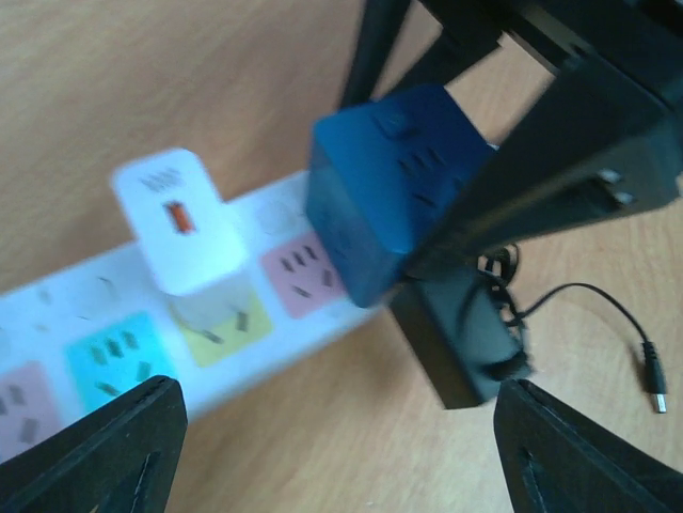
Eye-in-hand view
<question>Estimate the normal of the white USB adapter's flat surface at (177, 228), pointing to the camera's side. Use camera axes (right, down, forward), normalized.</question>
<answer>x=0.20, y=-0.39, z=-0.90</answer>
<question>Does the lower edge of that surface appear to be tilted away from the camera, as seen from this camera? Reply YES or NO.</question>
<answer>NO</answer>
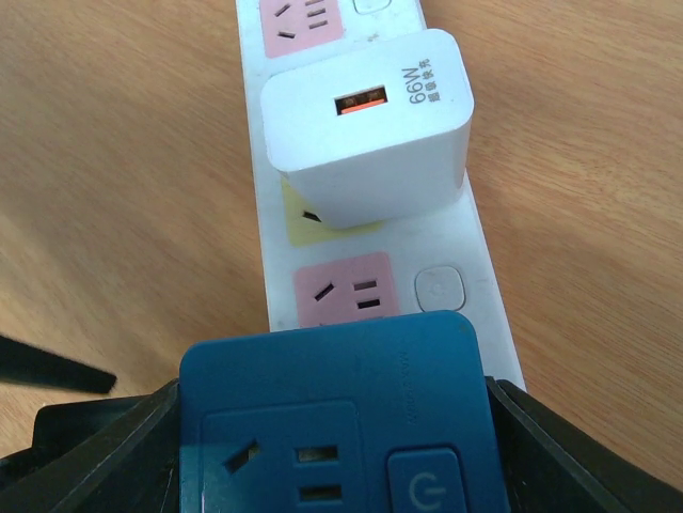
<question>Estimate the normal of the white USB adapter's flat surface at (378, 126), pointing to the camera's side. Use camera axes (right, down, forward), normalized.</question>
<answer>x=-0.20, y=-0.15, z=-0.97</answer>
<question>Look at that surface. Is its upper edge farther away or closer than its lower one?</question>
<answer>farther away</answer>
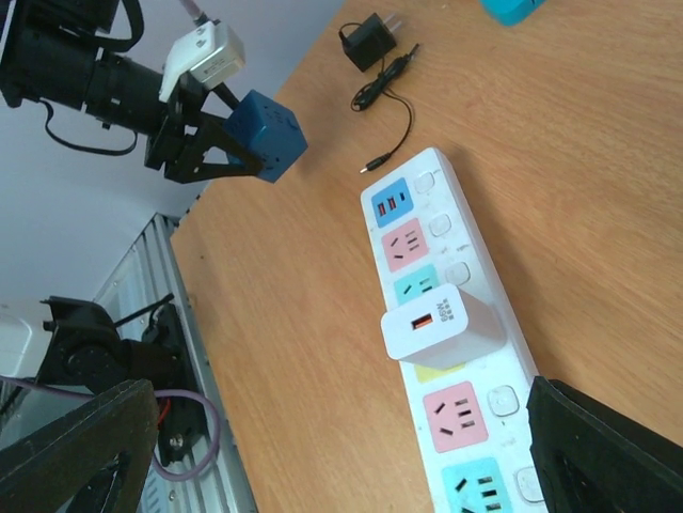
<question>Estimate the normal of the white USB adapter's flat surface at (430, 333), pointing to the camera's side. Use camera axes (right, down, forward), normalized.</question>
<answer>x=-0.64, y=-0.32, z=-0.70</answer>
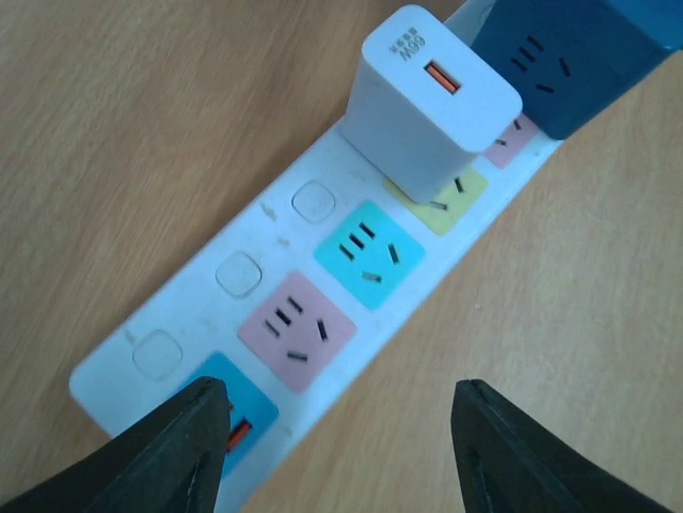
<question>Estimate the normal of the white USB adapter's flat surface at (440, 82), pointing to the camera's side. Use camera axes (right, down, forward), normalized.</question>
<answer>x=0.09, y=-0.17, z=-0.98</answer>
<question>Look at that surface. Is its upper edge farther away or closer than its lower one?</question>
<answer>farther away</answer>
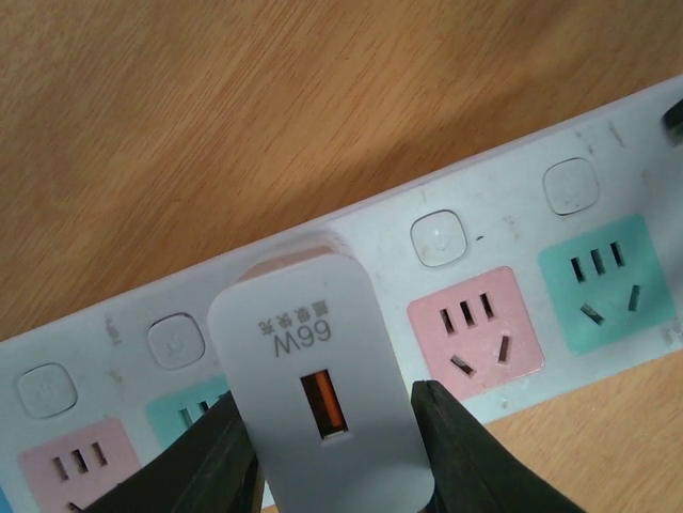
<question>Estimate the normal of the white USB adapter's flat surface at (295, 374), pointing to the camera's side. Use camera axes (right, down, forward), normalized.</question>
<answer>x=0.03, y=0.12, z=-0.99</answer>
